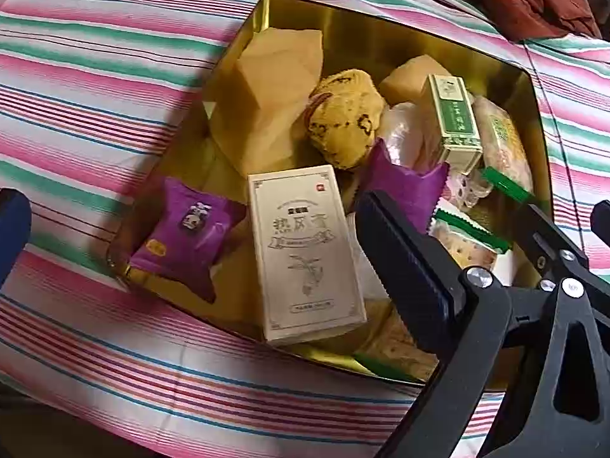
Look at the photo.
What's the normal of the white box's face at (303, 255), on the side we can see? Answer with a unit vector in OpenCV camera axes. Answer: x=0.12, y=-0.37, z=-0.92
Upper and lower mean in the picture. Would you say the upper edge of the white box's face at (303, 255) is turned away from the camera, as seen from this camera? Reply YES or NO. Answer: YES
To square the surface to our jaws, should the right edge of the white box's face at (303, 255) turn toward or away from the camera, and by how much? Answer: Turn it away from the camera by 8°
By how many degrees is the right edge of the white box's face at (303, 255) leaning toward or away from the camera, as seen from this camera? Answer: Away from the camera by 7°
